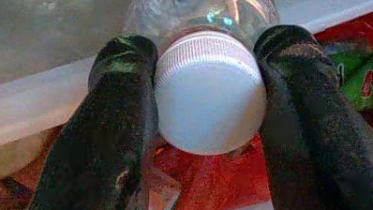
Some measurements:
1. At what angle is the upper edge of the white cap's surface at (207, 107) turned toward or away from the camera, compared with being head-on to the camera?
29 degrees toward.
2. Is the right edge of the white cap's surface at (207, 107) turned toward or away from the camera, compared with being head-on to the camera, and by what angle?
1 degree toward.
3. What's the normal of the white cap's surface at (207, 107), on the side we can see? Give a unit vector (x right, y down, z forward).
[-0.07, 0.48, -0.87]
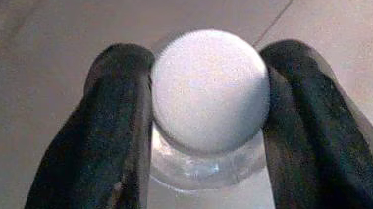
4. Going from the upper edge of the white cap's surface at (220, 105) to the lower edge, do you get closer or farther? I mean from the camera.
Farther.
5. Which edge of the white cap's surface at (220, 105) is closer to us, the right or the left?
Left.
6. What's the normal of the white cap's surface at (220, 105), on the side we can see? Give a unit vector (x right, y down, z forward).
[0.19, 0.34, -0.92]
